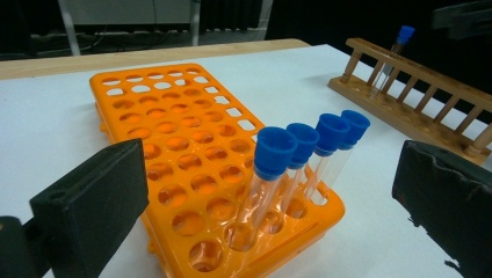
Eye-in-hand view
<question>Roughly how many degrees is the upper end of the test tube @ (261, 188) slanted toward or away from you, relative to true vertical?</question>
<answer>toward by 4°</answer>
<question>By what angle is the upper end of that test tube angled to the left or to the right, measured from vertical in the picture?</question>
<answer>right by 20°</answer>
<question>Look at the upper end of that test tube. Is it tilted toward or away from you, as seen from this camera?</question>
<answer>toward</answer>
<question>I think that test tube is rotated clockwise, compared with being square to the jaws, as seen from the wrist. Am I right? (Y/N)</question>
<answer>Y</answer>
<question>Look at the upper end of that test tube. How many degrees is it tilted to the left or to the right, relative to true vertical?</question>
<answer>0°</answer>
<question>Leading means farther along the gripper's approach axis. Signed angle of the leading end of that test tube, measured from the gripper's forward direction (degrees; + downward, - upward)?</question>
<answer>63</answer>
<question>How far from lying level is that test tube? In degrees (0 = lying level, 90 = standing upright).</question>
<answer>86°</answer>
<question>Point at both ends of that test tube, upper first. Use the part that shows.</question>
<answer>(283, 128) and (239, 251)</answer>
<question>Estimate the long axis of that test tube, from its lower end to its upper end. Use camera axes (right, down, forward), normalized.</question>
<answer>x=0.16, y=-0.70, z=-0.69</answer>
